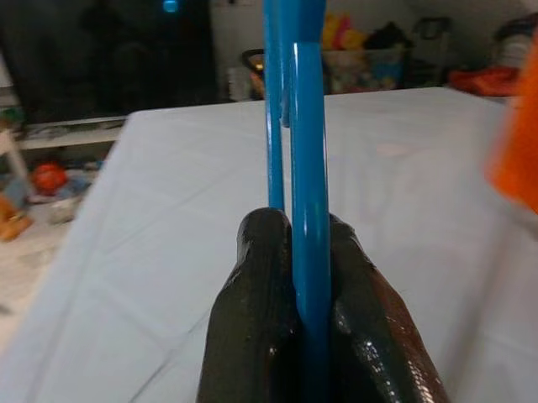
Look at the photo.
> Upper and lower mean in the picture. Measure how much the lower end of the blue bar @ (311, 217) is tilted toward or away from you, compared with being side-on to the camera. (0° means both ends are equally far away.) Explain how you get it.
Ends: lower (318, 402); upper (304, 43)
Axis, upper to lower (right, down, forward): (0.02, 0.99, -0.15)
Result: 7° toward me
